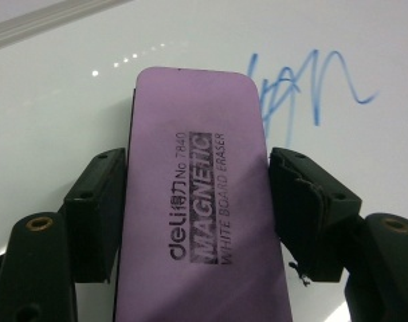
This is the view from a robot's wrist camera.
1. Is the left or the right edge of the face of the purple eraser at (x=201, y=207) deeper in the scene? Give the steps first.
Normal (right, down, forward): (0.16, -0.44, -0.89)
Result: Right.
